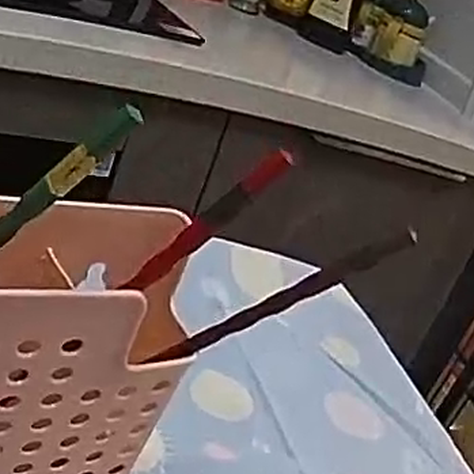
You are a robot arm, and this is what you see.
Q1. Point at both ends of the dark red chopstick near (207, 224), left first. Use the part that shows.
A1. (124, 295) and (289, 152)

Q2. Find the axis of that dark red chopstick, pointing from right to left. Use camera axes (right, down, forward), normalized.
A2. [-0.76, 0.63, 0.16]

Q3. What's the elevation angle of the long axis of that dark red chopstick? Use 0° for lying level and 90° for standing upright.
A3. 62 degrees

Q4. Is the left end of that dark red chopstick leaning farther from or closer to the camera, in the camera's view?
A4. farther

